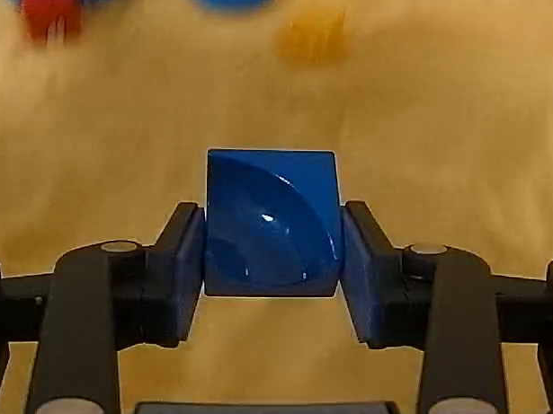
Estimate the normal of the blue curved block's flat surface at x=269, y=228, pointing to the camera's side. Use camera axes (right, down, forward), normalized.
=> x=0.05, y=-0.26, z=-0.96
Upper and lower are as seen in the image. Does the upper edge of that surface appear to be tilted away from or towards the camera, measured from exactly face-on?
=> away
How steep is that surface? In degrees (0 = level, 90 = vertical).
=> 15 degrees
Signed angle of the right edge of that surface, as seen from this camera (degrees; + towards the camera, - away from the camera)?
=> -3
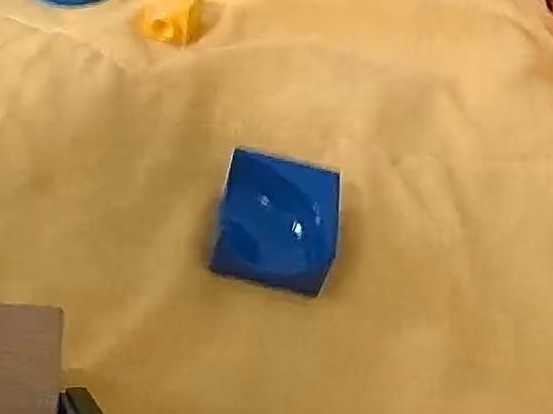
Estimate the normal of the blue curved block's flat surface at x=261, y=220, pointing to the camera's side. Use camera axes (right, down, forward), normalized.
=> x=-0.10, y=-0.40, z=-0.91
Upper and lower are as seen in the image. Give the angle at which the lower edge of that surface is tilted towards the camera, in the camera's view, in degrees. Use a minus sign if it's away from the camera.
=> 23
